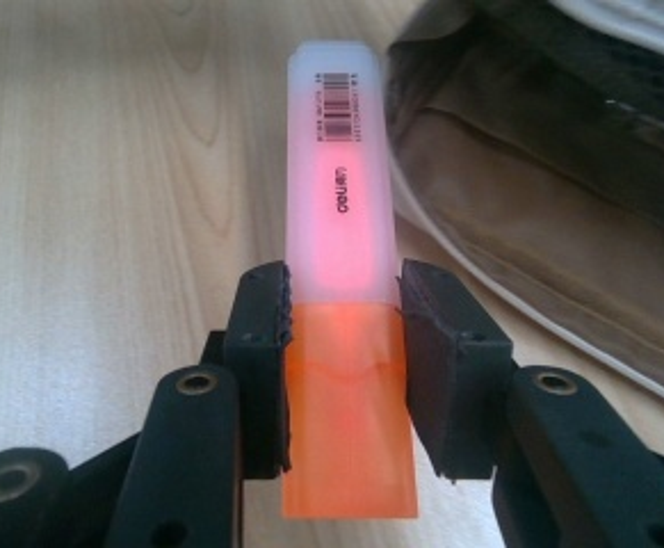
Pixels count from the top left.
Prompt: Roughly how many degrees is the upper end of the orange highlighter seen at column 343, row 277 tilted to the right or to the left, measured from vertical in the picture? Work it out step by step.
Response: Ends: upper column 326, row 40; lower column 359, row 518
Result: To the left by 4 degrees

